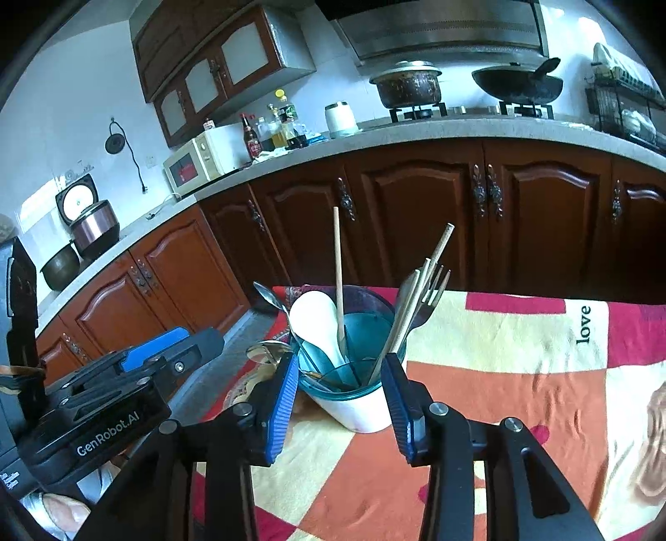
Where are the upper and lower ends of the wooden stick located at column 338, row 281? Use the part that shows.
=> column 335, row 206 and column 341, row 357
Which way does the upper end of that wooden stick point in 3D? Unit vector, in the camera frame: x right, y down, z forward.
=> [-0.04, -1.00, -0.03]
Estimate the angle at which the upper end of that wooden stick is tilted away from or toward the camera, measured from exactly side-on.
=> Toward the camera by 5 deg
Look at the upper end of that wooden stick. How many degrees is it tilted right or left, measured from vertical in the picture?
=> Left by 2 deg
